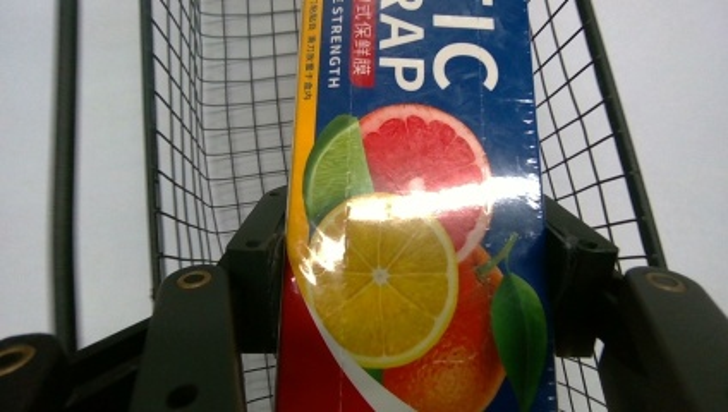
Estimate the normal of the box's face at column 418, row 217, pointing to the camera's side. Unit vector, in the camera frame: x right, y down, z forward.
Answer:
x=-0.01, y=-0.20, z=-0.98
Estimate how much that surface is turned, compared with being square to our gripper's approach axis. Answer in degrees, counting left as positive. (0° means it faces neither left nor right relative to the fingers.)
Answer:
1
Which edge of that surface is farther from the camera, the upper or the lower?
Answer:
the upper edge
